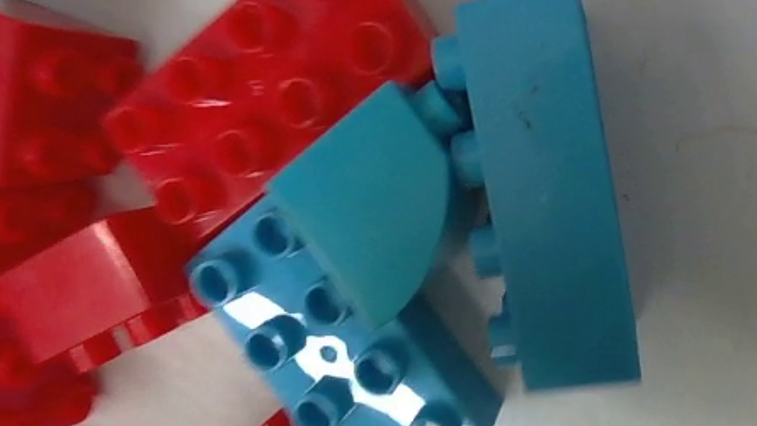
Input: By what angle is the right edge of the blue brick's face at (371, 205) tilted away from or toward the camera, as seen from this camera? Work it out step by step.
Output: Normal (right, down, forward): x=-0.31, y=0.13, z=-0.94
Result: Toward by 19°.
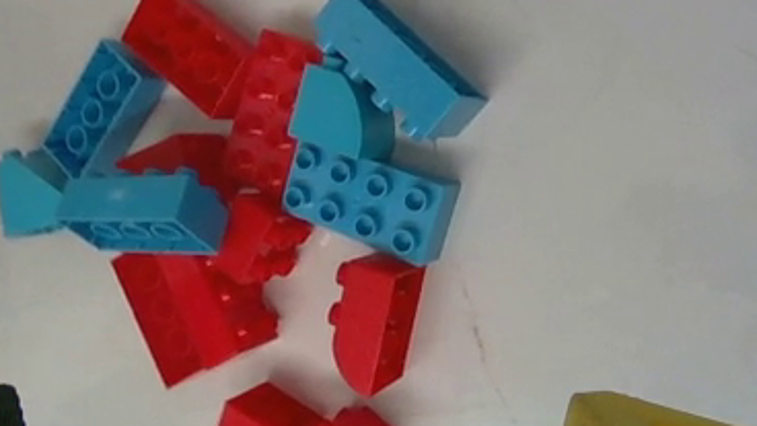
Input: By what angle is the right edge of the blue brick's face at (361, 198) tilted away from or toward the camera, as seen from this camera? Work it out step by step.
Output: Normal (right, down, forward): x=-0.40, y=0.09, z=-0.91
Result: Toward by 25°.
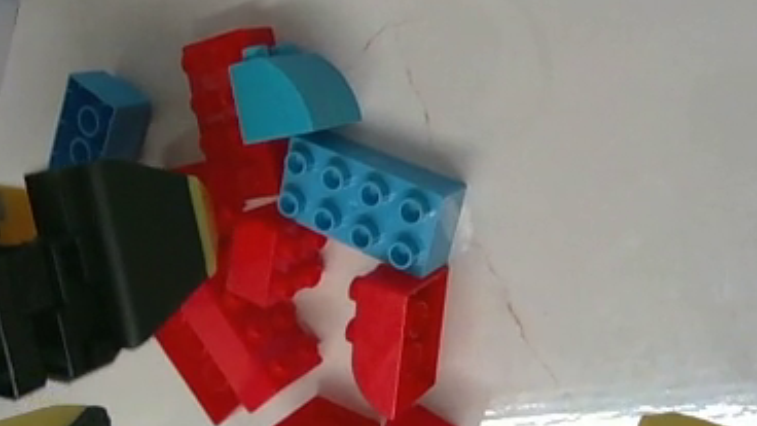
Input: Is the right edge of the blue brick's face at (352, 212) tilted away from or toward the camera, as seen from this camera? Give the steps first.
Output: Normal (right, down, forward): x=-0.50, y=0.18, z=-0.85
Result: Toward.
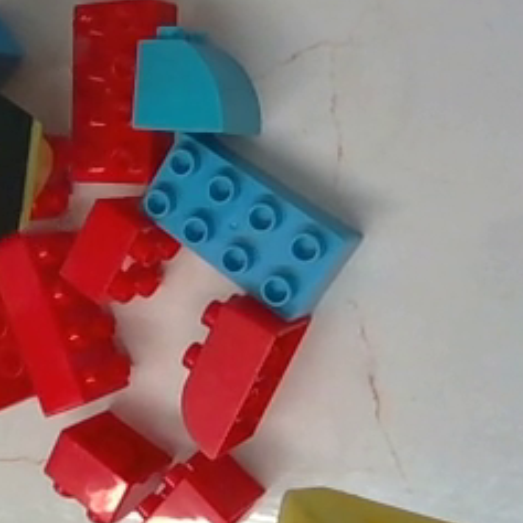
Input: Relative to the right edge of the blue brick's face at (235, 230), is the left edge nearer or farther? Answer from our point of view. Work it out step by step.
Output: Normal (right, down, forward): x=-0.34, y=0.07, z=-0.94
Result: Farther.
